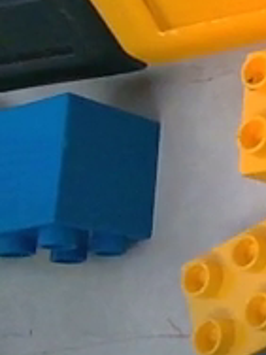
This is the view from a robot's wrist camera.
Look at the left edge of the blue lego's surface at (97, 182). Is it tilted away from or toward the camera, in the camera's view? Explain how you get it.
Normal (right, down, forward): x=0.67, y=-0.16, z=-0.73
Result: toward
